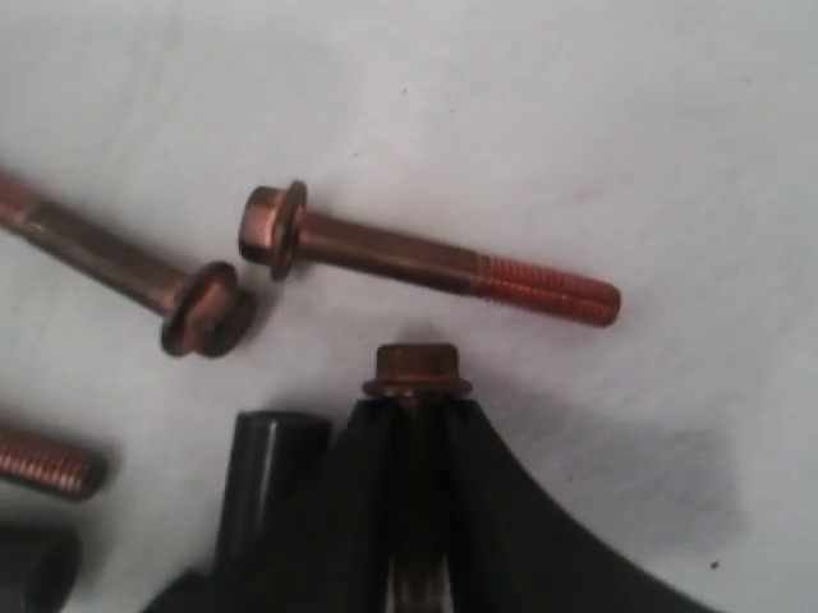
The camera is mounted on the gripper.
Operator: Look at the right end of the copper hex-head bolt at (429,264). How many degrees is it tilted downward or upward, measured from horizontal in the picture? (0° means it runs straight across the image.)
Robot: Down by 13 deg.
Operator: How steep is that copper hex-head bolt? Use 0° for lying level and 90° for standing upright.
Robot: 6 deg.
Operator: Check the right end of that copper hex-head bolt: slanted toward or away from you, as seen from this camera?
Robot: Away.
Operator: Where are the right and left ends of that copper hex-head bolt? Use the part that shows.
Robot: (620,307) and (241,222)
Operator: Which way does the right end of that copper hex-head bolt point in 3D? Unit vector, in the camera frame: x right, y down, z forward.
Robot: x=0.97, y=0.21, z=0.12
